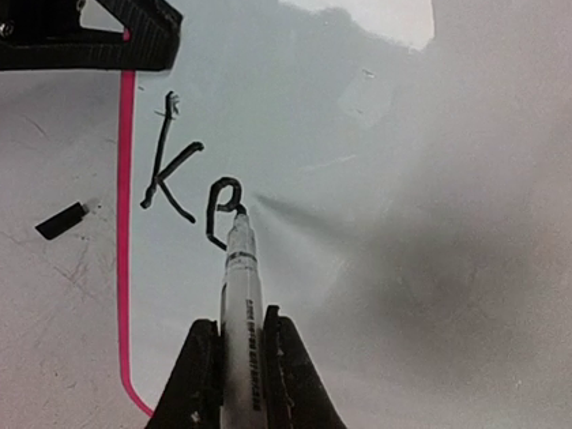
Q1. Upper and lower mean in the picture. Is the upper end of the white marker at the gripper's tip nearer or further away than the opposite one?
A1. Further away.

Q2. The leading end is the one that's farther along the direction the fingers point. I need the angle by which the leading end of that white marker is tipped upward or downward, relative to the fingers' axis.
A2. 11° down.

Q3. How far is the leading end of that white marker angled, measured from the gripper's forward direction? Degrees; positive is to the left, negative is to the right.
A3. 0

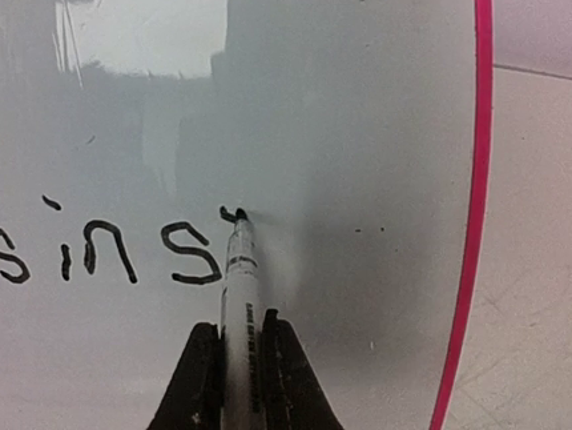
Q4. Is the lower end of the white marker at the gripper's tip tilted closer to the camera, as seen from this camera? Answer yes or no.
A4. Yes.

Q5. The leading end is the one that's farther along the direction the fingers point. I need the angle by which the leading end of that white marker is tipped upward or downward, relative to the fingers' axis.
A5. 18° down.

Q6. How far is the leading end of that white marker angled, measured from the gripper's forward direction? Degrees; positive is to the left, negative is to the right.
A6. 0

